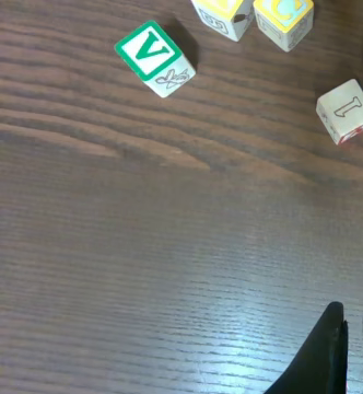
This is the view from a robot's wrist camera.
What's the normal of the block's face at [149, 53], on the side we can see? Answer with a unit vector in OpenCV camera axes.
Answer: (-0.29, -0.06, -0.96)
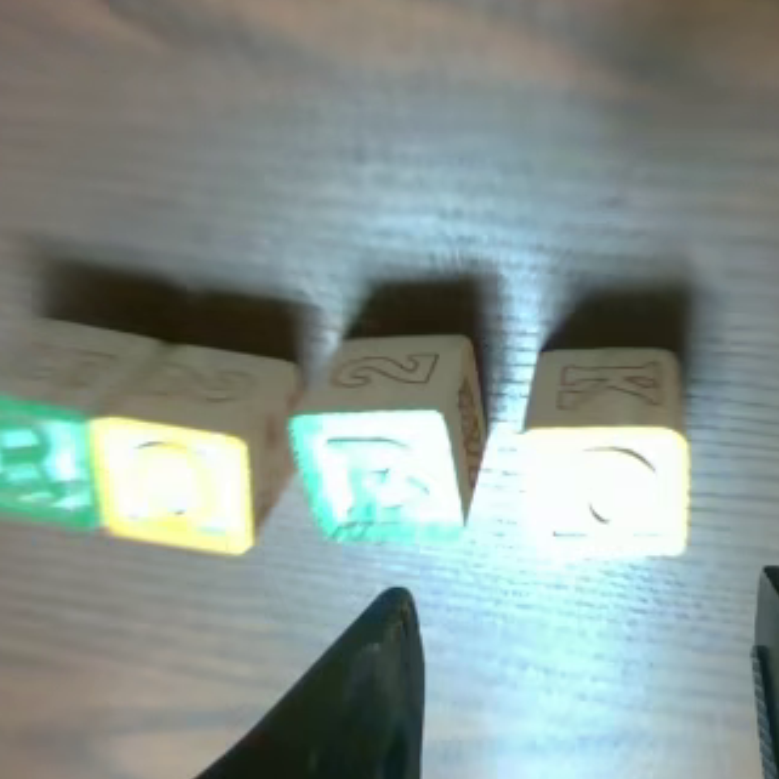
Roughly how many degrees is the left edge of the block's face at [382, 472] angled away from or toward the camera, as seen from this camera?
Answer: 20 degrees away
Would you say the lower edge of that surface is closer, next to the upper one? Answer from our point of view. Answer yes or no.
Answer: No
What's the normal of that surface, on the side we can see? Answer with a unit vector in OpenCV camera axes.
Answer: (-0.28, 0.50, -0.82)
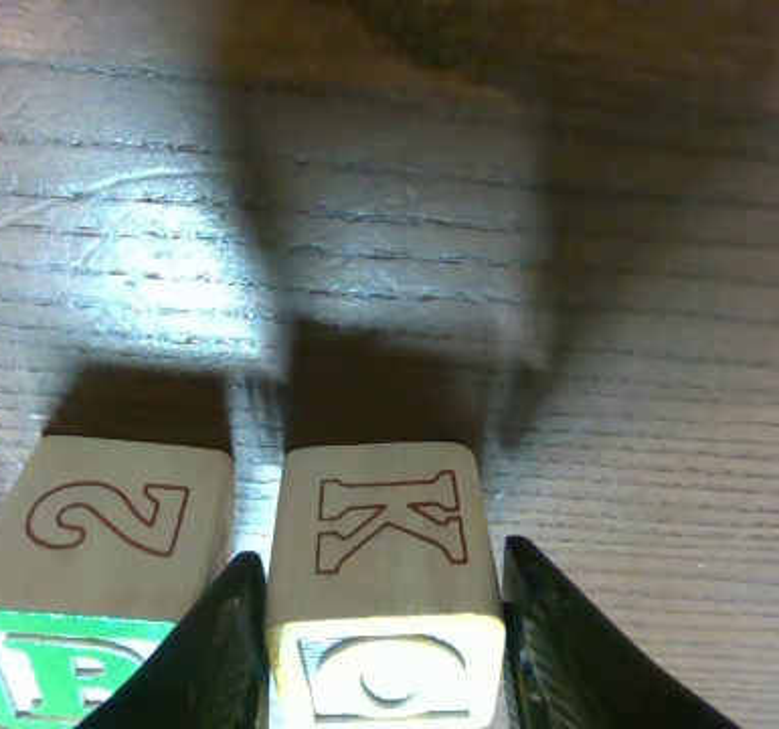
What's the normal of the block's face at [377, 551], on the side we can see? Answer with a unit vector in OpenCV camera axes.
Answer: (0.02, -0.76, -0.64)
